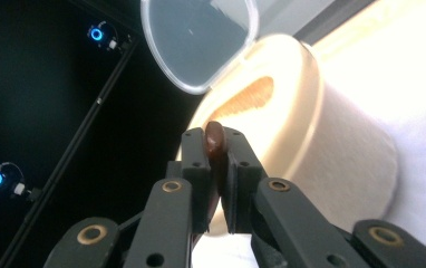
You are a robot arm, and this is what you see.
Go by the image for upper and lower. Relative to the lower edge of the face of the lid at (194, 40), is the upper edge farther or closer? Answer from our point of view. Closer
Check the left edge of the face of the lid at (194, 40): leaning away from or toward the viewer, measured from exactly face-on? Away
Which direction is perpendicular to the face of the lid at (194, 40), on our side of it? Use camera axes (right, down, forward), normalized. x=-0.56, y=0.62, z=-0.56
